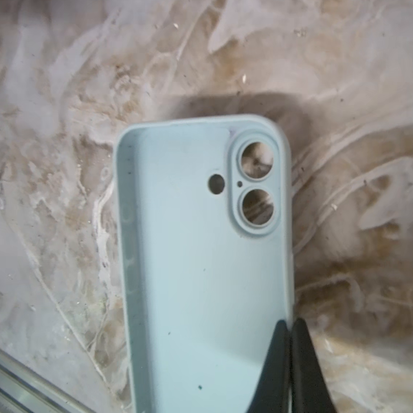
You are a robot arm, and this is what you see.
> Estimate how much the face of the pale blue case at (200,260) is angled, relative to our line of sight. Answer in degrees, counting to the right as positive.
-37
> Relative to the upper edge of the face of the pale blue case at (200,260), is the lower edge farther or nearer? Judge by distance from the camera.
farther
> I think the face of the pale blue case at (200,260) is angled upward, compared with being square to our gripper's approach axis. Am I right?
yes
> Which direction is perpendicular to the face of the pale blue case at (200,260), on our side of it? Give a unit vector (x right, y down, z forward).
[-0.56, 0.15, -0.81]
